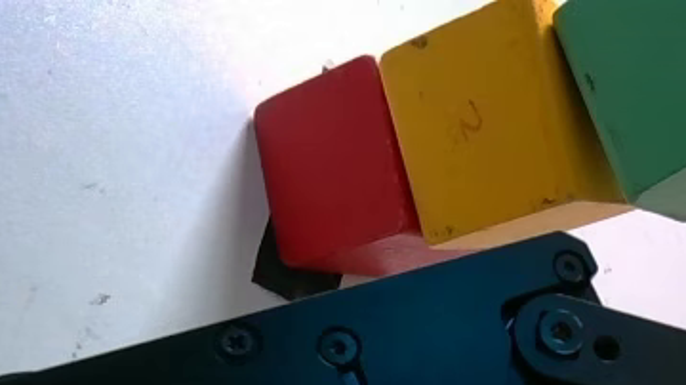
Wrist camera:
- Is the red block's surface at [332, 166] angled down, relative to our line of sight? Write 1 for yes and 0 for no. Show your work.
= Normal (right, down, forward): [-0.67, -0.11, -0.73]
Result: 0
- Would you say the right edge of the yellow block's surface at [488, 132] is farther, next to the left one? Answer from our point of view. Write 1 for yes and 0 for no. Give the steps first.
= Normal (right, down, forward): [-0.69, 0.00, -0.72]
Result: 0
